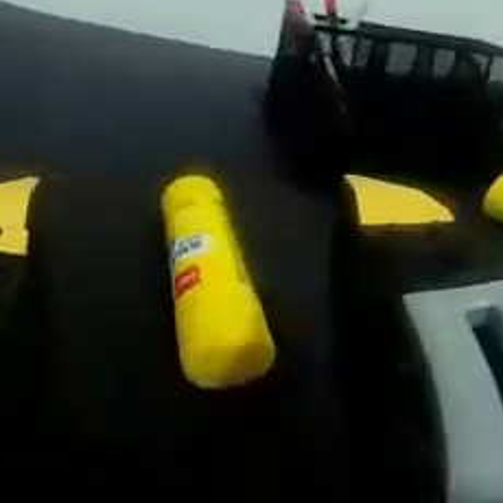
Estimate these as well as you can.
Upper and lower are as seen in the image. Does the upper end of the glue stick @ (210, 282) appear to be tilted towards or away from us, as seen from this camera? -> Away
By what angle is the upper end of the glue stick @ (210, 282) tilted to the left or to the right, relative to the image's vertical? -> Left by 13 deg
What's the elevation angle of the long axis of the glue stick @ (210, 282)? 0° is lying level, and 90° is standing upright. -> 1 deg
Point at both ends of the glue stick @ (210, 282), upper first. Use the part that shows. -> (186, 174) and (235, 386)
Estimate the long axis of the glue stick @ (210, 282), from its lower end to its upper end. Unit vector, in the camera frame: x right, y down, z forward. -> [-0.23, -0.62, 0.75]
